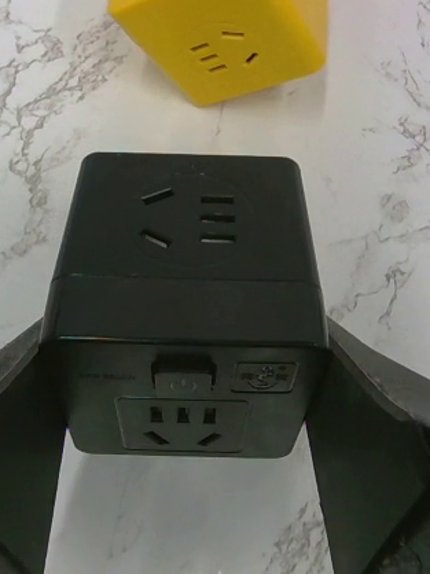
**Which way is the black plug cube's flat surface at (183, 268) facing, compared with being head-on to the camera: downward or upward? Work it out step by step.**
Normal (right, down, forward): x=0.06, y=-0.55, z=-0.83
Result: Upward.

